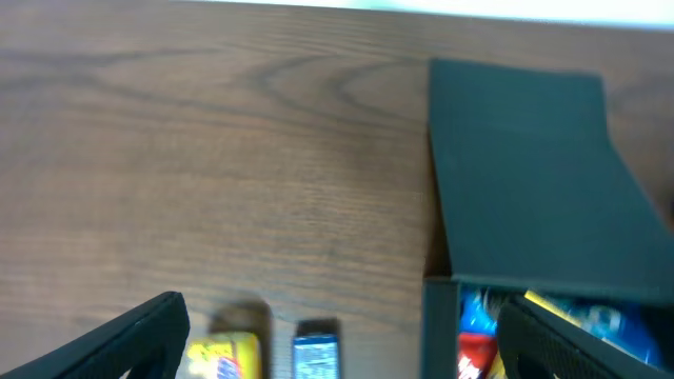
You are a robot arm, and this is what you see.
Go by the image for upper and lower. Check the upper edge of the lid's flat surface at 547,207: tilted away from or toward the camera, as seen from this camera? Away.
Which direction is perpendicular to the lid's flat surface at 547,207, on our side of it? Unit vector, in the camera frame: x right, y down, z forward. (0.06, -0.61, -0.79)
